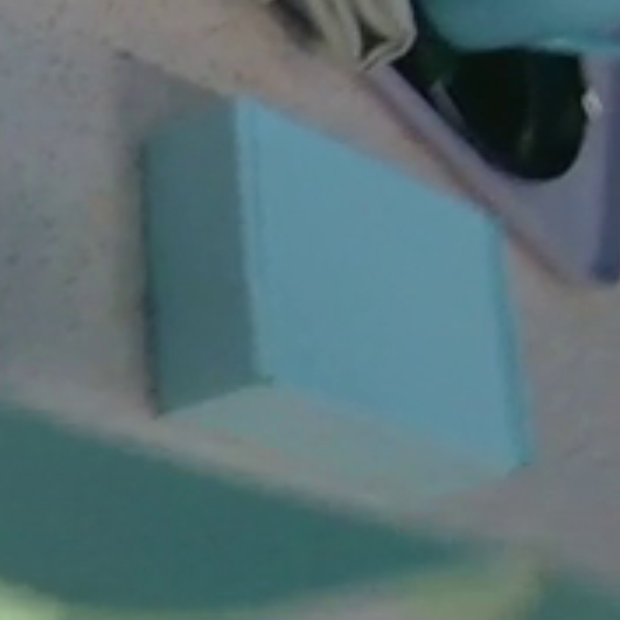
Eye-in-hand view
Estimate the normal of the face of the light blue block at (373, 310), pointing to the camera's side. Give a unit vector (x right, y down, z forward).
(0.83, -0.24, -0.51)
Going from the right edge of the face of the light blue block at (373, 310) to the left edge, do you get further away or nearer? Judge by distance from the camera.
Nearer
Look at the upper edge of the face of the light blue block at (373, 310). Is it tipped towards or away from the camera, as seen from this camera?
Away from the camera
